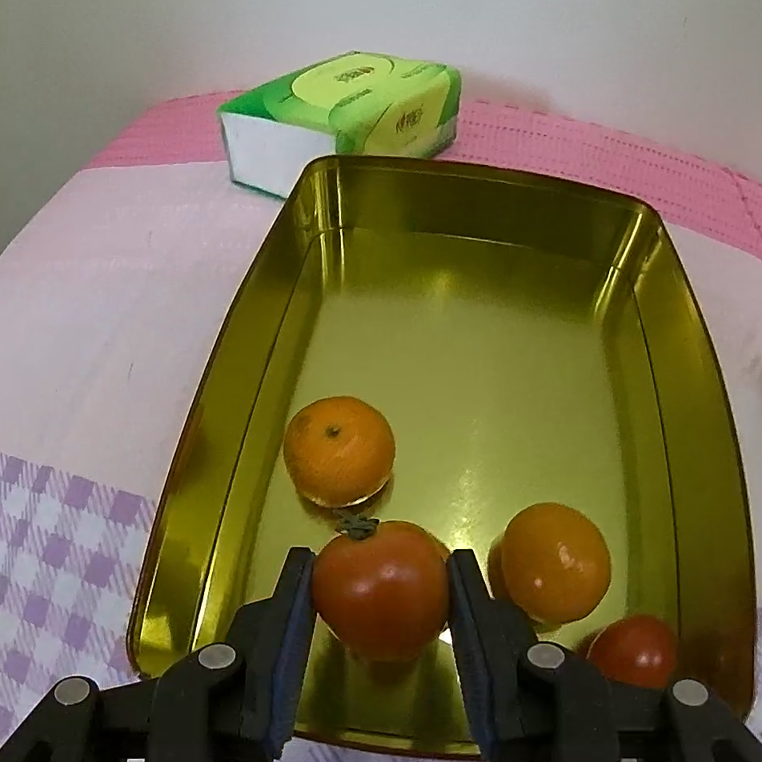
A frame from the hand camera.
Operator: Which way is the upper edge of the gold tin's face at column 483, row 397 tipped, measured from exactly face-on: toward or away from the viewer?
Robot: away from the viewer
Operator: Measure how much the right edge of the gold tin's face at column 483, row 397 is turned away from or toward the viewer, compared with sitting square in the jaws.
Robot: 0 deg
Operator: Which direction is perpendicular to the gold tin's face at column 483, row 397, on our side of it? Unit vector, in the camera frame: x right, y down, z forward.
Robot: [0.01, -0.58, -0.82]
